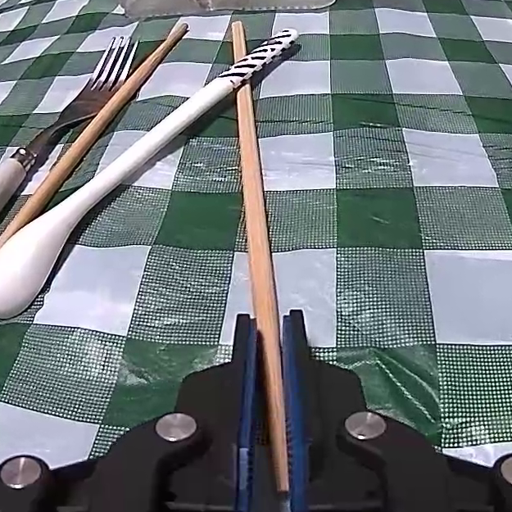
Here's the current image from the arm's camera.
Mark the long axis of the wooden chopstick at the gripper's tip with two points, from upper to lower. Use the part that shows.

(242, 82) and (285, 492)

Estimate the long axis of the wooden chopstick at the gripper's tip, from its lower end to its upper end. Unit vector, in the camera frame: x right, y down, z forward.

x=-0.07, y=-0.75, z=0.65

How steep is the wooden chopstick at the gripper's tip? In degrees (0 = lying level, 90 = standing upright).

1 degree

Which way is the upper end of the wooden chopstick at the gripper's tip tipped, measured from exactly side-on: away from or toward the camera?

away from the camera

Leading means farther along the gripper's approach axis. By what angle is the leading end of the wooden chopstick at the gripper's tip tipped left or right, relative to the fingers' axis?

6 degrees left

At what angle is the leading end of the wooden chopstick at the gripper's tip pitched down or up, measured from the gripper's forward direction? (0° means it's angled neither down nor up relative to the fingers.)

29 degrees up

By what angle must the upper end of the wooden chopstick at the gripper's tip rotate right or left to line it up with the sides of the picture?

turn it 6 degrees right

